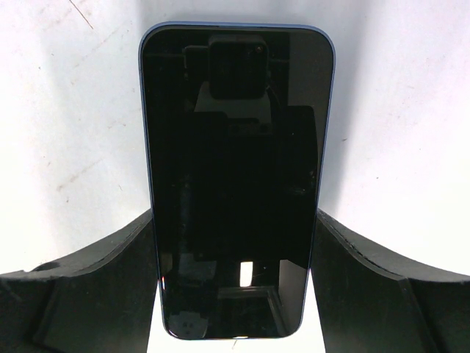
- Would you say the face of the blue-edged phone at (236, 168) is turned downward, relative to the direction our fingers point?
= no
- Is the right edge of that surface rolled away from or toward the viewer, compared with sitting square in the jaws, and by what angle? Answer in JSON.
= {"direction": "away", "degrees": 3}
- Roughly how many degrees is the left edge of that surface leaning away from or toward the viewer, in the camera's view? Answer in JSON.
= {"direction": "toward", "degrees": 3}
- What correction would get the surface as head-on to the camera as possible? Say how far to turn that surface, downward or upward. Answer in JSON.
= {"turn": "up", "degrees": 19}
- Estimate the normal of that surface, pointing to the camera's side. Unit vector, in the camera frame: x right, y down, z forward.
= [0.04, 0.34, -0.94]
